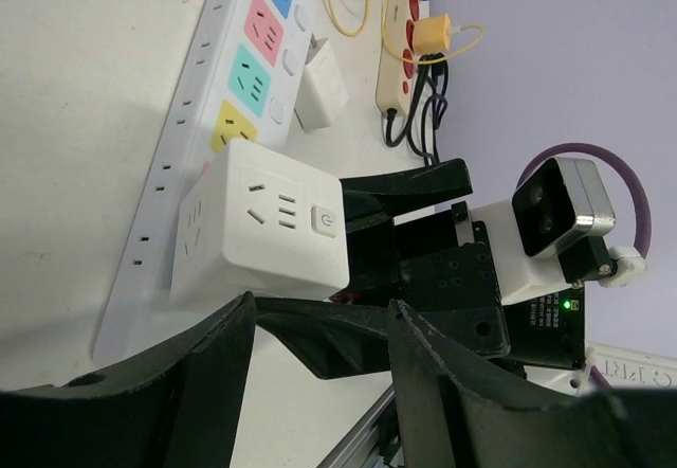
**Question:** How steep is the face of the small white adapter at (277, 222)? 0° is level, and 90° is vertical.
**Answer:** 30°.

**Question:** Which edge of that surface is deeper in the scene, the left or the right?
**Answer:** The right edge.

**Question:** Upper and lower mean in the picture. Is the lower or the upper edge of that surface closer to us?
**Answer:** The lower edge.

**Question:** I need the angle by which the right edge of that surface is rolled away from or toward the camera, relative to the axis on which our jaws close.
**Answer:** Away from the camera by 37°.

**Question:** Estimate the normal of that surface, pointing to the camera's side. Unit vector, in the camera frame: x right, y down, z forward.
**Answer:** (0.61, -0.40, -0.69)

